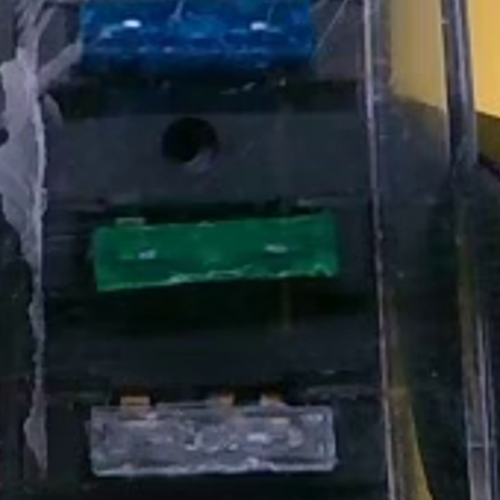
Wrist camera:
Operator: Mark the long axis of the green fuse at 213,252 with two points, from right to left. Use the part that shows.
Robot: 336,241 and 92,262
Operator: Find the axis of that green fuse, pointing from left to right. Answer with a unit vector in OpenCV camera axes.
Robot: x=0.99, y=-0.09, z=0.13
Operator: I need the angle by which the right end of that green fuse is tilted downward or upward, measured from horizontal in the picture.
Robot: up by 5°
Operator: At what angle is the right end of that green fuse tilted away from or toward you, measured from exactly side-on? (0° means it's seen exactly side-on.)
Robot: away by 6°
